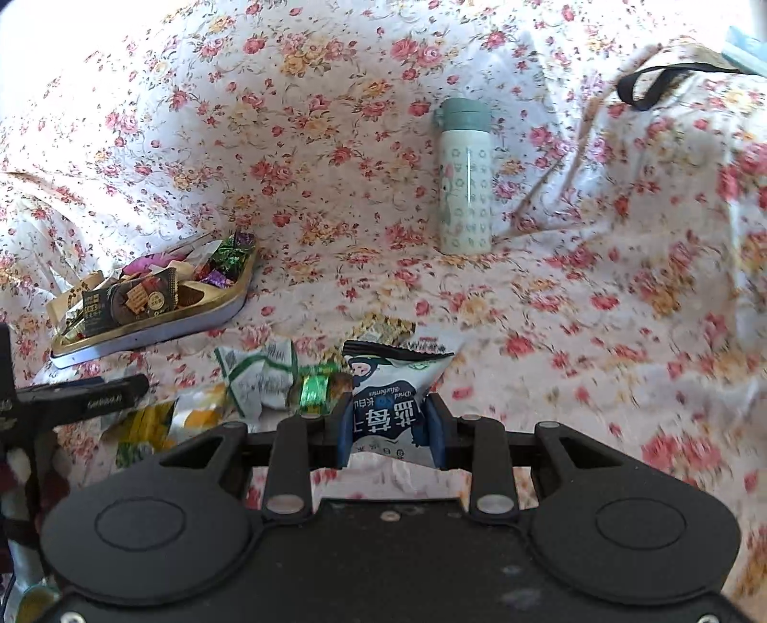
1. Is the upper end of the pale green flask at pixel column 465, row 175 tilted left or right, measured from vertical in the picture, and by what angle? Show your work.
Ends: upper column 462, row 97; lower column 466, row 255
Result: 1° left
